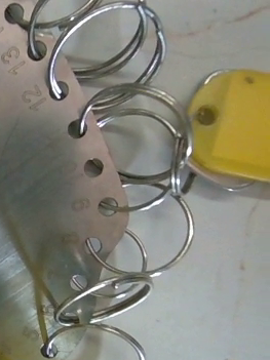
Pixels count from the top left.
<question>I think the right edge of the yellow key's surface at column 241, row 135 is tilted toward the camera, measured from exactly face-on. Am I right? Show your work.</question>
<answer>Normal (right, down, forward): [0.31, -0.01, -0.95]
Result: No</answer>
